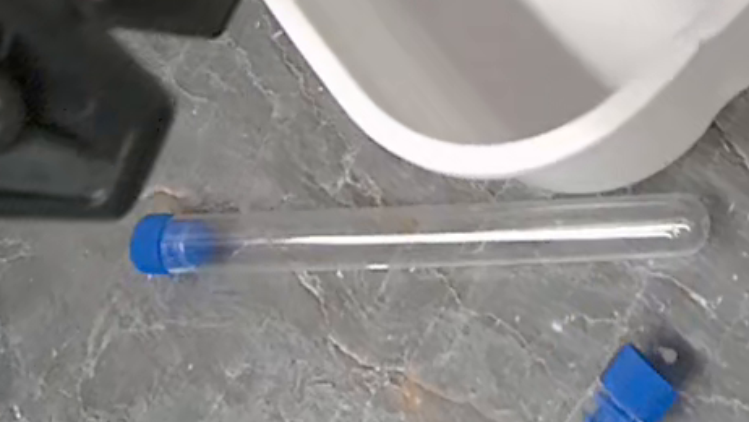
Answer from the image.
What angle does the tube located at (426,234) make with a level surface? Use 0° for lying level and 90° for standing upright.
1 degree
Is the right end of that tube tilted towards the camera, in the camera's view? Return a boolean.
true
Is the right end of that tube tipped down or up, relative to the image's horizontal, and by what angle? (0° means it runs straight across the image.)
up by 3 degrees
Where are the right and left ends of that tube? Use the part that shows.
(706,221) and (130,248)
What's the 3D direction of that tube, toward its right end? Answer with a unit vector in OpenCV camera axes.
x=0.88, y=-0.03, z=-0.47
